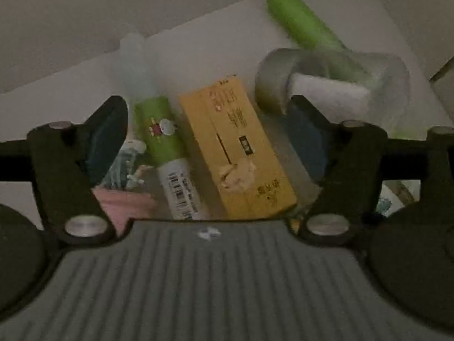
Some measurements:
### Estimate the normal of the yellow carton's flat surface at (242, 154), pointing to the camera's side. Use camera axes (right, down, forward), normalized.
(0.01, -0.14, -0.99)

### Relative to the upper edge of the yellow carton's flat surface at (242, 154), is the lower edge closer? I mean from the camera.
yes

